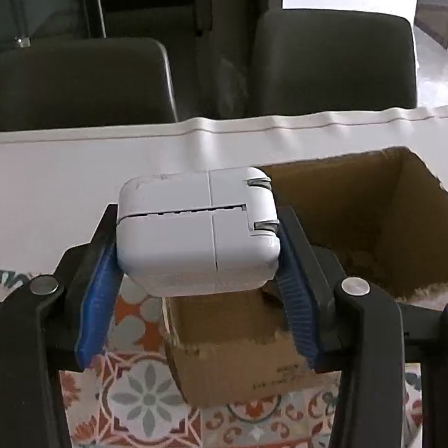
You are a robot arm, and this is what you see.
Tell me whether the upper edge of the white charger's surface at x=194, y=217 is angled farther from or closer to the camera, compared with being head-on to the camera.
Farther.
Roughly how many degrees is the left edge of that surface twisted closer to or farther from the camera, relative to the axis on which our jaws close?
6 degrees farther.
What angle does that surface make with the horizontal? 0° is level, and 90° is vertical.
22 degrees.
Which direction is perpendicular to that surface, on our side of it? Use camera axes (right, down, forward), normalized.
(-0.03, -0.31, -0.95)
